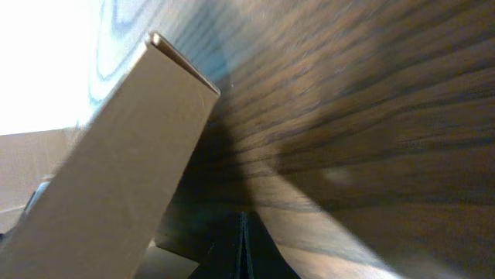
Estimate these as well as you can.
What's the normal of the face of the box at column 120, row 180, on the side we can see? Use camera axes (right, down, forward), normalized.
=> x=0.65, y=-0.06, z=-0.76
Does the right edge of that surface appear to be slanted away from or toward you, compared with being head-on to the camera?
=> Away
